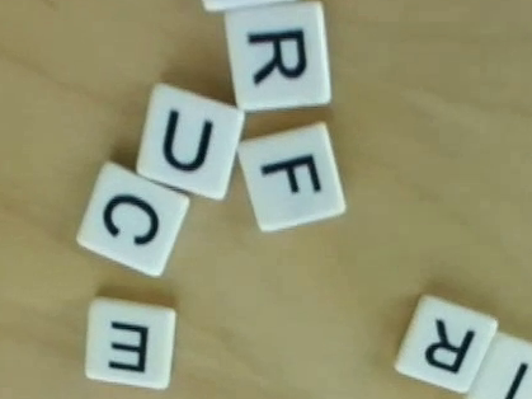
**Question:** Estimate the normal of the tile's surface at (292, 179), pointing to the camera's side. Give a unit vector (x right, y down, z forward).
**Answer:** (-0.08, 0.20, -0.98)

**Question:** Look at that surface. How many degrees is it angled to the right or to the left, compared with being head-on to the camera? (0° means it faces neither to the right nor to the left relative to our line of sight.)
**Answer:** to the left by 3 degrees

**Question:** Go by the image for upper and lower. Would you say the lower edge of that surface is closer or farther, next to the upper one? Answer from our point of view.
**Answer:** farther

